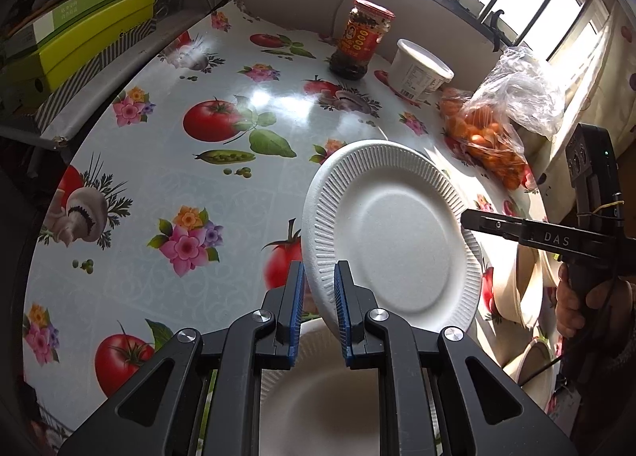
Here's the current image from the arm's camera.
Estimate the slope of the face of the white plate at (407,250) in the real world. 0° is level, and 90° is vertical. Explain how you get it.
Normal (right, down, forward): x=0.35, y=-0.29, z=-0.89
Up: x=0.30, y=-0.41, z=-0.86
Result: 8°
